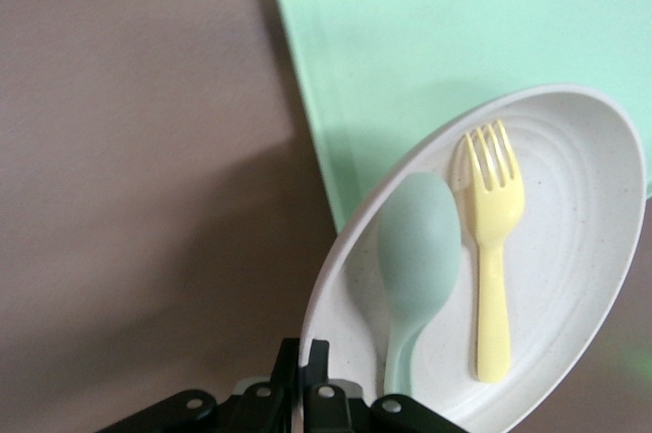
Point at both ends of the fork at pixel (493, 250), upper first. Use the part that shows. (496, 120) and (490, 382)
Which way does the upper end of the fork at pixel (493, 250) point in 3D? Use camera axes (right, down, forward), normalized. x=-0.18, y=-0.88, z=-0.44
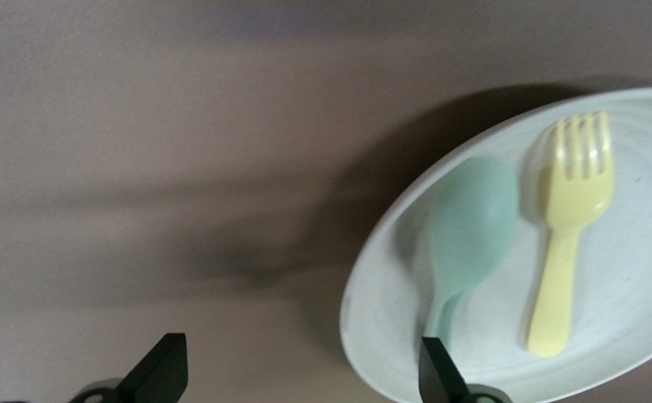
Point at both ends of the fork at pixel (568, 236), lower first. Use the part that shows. (543, 357) and (592, 112)
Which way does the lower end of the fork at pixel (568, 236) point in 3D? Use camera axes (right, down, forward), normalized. x=0.23, y=0.77, z=0.59
